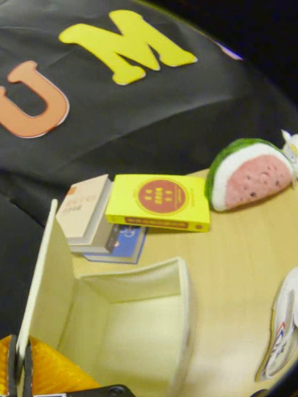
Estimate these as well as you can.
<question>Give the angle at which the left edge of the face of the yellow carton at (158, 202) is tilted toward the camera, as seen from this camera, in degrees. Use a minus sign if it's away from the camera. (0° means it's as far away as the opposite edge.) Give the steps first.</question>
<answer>Normal (right, down, forward): (-0.07, -0.66, -0.75)
Result: -2</answer>
